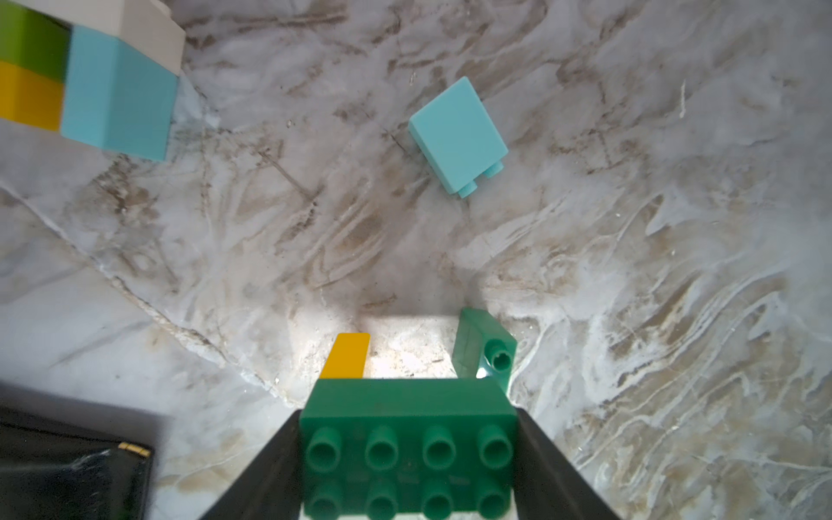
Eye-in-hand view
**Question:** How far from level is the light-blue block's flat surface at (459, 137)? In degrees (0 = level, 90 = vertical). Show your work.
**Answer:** Normal (right, down, forward): x=0.07, y=0.16, z=-0.98
Up: x=0.09, y=0.14, z=-0.99
Result: 2°

